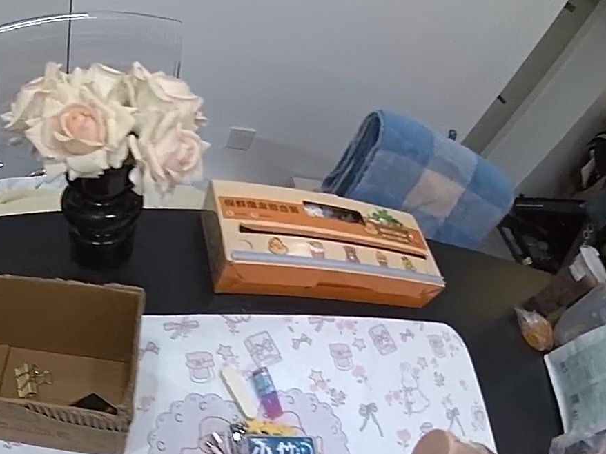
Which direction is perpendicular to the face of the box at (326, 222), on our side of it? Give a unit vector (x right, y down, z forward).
x=0.40, y=-0.64, z=-0.65
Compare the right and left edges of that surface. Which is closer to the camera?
the left edge
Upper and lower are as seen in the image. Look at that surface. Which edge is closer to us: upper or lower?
the lower edge
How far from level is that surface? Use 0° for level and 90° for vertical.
2 degrees
